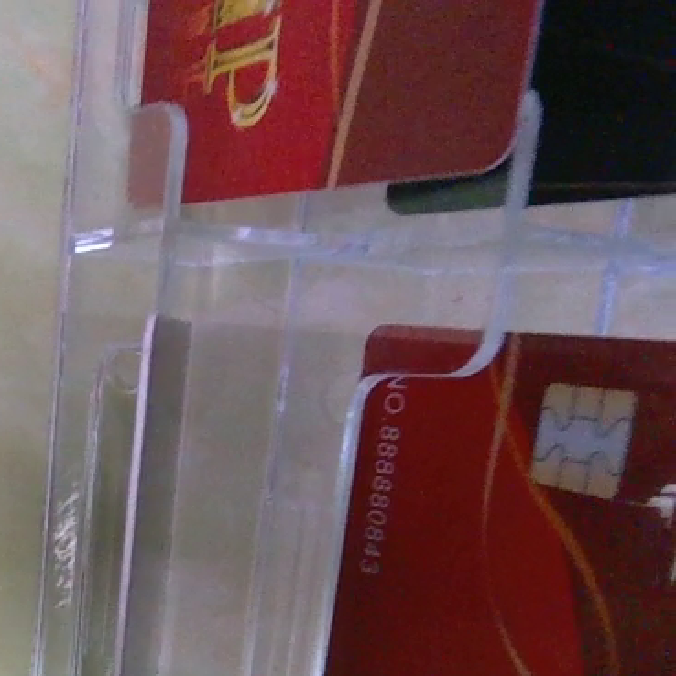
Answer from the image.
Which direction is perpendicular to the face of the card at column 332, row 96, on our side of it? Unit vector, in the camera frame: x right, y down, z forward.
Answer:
x=-0.54, y=-0.06, z=-0.84
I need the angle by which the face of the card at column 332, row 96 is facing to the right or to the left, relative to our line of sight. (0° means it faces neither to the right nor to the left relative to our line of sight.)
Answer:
36° left
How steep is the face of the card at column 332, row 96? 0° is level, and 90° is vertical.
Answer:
65°
